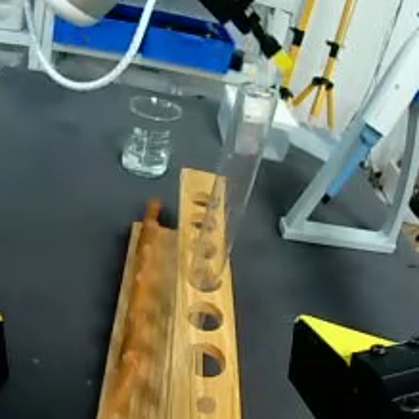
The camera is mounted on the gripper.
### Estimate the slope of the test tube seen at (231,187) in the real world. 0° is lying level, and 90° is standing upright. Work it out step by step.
Ends: lower (195,289); upper (263,84)
Axis, upper to lower (right, down, forward): x=-0.25, y=0.79, z=0.56
Up: x=0.26, y=-0.79, z=-0.55
Result: 89 degrees

